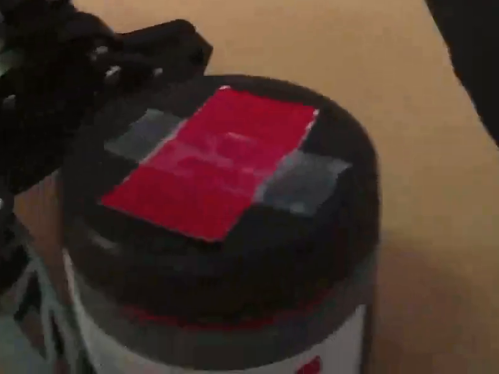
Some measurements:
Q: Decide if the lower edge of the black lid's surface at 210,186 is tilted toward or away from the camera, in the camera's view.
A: toward
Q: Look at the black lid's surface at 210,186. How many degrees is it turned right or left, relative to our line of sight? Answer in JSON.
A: {"direction": "left", "degrees": 4}
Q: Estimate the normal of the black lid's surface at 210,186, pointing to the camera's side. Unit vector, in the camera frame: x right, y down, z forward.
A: x=-0.02, y=-0.76, z=-0.65
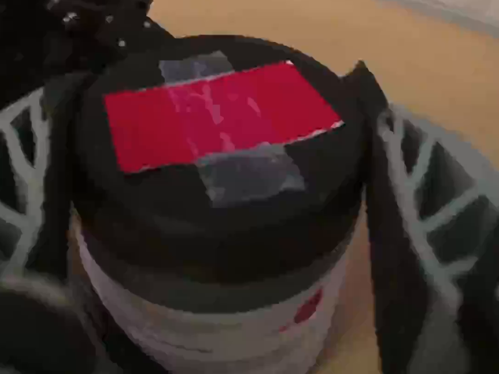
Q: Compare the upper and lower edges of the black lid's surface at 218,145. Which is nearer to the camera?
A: the lower edge
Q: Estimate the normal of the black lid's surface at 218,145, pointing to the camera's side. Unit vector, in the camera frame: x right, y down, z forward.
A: x=0.03, y=-0.57, z=-0.82
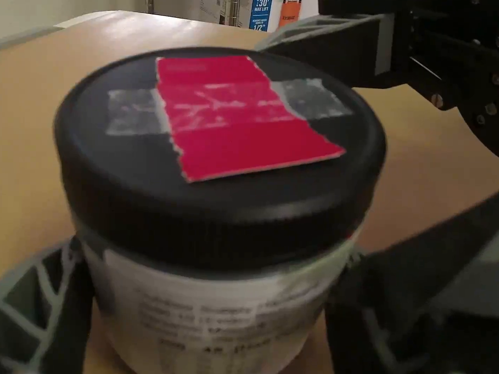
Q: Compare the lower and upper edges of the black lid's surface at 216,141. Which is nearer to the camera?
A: the lower edge
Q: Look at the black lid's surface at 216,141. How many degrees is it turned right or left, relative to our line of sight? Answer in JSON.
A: {"direction": "right", "degrees": 6}
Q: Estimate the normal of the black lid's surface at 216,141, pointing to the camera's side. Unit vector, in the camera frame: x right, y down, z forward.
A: x=0.13, y=-0.66, z=-0.74
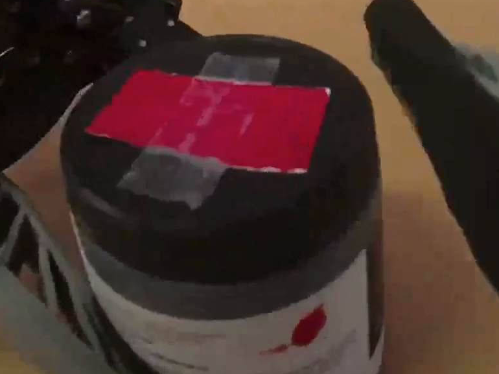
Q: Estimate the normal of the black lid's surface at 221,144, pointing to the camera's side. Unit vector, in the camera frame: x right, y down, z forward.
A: x=-0.11, y=-0.70, z=-0.70
